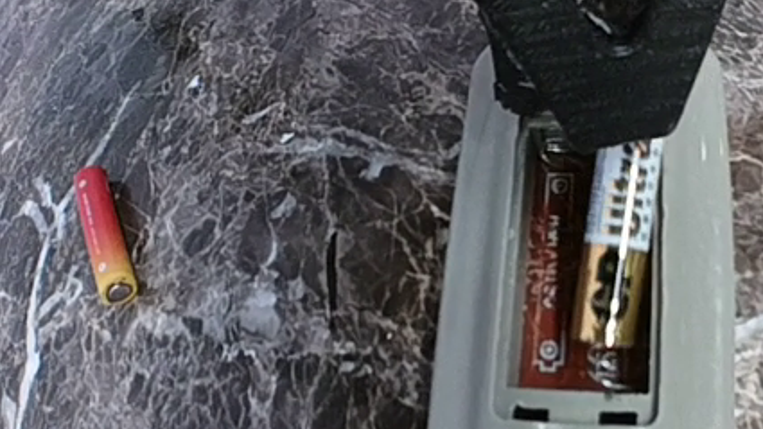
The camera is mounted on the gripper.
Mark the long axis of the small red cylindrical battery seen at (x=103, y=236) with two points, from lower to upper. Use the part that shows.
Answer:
(x=123, y=303) and (x=86, y=167)
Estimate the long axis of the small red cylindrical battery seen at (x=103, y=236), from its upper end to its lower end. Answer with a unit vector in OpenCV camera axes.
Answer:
x=0.47, y=0.70, z=-0.54
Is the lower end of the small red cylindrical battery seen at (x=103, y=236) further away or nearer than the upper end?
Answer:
nearer
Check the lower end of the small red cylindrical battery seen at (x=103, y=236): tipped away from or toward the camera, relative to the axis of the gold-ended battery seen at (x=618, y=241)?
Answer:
toward the camera
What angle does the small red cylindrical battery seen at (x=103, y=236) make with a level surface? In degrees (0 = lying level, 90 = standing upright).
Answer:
1°
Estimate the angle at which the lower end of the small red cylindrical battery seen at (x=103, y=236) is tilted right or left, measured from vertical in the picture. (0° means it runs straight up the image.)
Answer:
right by 15°
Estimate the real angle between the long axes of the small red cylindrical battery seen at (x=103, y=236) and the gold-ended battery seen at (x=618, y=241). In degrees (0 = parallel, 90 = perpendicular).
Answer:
49°
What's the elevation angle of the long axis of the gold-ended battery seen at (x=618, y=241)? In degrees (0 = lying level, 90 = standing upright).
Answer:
18°
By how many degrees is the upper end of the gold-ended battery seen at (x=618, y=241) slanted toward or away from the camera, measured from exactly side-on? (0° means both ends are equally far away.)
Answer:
away from the camera by 3°
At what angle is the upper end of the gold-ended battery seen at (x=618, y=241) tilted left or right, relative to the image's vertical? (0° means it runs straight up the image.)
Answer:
right by 8°
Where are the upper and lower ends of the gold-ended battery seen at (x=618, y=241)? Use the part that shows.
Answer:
(x=632, y=136) and (x=603, y=346)
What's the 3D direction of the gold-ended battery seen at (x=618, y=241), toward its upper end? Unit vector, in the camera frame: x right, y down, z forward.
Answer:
x=0.13, y=-0.99, z=0.05
